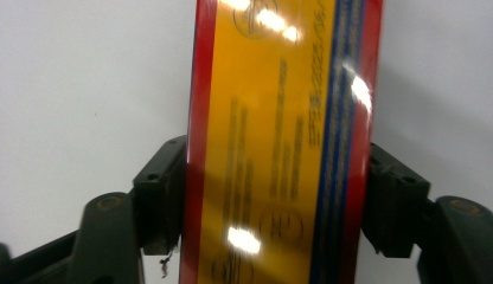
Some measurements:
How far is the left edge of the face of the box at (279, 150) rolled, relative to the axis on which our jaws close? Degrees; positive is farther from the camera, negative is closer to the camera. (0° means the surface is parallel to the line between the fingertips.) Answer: 2
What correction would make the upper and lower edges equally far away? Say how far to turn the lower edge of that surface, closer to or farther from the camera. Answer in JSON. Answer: {"turn": "closer", "degrees": 4}
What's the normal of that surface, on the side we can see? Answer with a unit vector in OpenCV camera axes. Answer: [-0.01, 0.04, -1.00]
